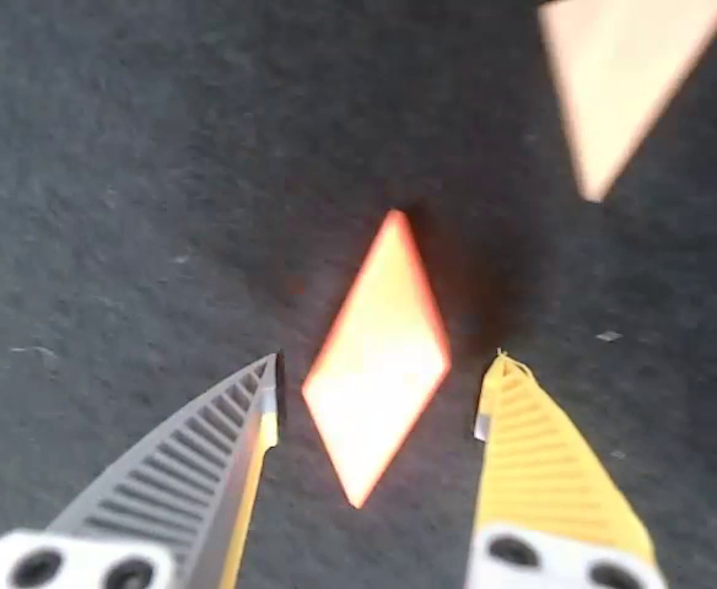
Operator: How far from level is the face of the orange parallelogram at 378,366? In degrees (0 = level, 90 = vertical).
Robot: 3°
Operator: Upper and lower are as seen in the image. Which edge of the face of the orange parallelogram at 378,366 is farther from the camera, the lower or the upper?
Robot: Lower
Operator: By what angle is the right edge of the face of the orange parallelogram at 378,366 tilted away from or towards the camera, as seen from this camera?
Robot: 12° towards
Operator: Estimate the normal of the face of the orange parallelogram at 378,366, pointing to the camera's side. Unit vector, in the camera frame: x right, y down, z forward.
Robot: x=-0.22, y=0.36, z=-0.91
